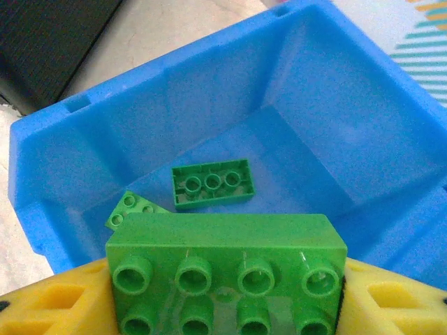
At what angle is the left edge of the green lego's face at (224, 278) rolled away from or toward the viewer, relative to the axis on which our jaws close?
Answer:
0 deg
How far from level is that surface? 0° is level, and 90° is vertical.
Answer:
36 deg
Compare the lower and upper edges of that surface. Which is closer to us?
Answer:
upper
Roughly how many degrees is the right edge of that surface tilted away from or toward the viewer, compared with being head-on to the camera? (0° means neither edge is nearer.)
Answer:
0 deg
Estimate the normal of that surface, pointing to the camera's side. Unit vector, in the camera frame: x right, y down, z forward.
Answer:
[-0.01, 0.23, -0.97]
